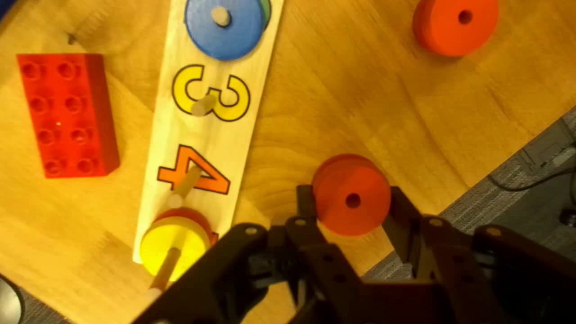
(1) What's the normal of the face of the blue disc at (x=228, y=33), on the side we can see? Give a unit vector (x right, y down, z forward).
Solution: [0.08, 0.44, -0.89]
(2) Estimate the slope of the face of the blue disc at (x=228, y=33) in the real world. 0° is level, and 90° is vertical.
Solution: 9 degrees
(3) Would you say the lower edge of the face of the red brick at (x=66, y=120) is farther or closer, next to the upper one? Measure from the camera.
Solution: Farther
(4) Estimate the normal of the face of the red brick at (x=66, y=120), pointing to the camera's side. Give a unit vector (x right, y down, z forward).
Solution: [0.13, 0.29, -0.95]
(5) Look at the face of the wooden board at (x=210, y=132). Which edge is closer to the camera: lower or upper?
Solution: The upper edge
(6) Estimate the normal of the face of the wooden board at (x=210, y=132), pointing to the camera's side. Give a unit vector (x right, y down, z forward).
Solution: [0.07, 0.31, -0.95]
